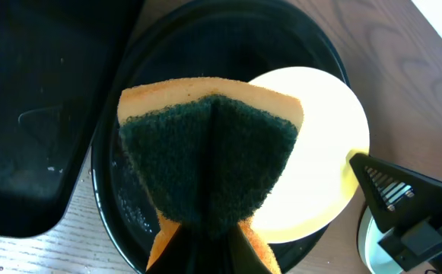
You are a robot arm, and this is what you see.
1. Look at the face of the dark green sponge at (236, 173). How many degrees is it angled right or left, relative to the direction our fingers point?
0°
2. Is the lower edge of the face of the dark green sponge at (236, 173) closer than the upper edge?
No
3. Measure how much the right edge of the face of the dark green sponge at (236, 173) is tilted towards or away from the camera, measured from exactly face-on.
7° away from the camera
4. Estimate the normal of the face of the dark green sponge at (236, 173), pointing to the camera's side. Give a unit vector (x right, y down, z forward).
[0.05, 0.31, -0.95]
